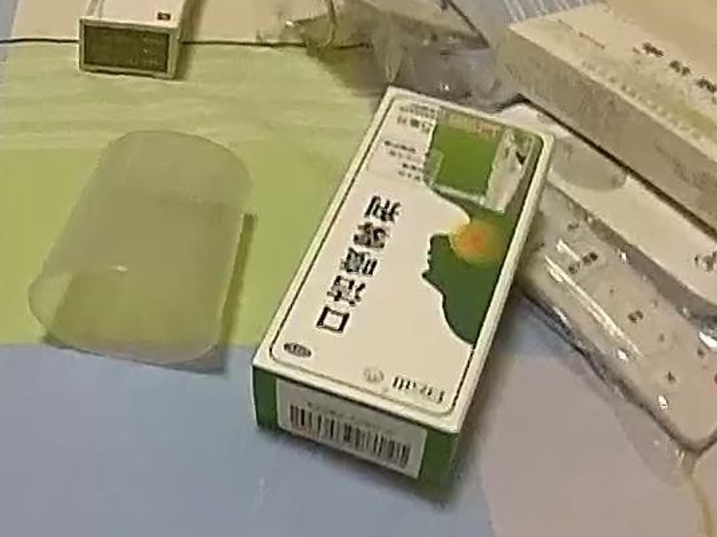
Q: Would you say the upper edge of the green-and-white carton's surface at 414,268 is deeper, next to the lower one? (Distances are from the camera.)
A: yes
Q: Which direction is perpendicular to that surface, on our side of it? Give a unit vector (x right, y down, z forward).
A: [0.04, -0.61, -0.79]
